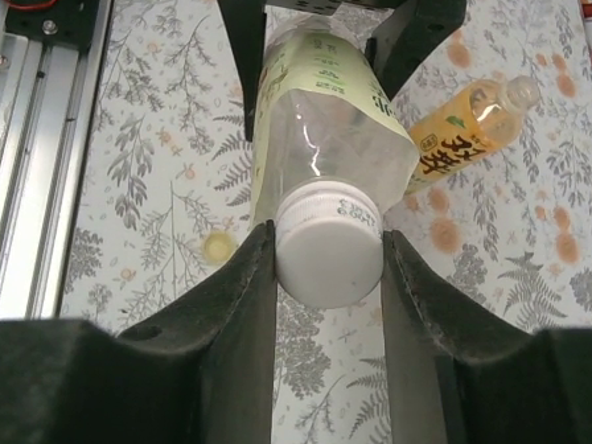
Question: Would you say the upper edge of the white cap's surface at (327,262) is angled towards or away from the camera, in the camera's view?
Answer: Towards.

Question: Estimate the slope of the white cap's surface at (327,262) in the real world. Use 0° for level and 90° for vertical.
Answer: 48 degrees.

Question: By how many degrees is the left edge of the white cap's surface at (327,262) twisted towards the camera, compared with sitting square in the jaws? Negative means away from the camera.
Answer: 6

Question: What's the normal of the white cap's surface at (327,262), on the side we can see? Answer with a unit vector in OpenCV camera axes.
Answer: x=0.03, y=0.49, z=-0.87

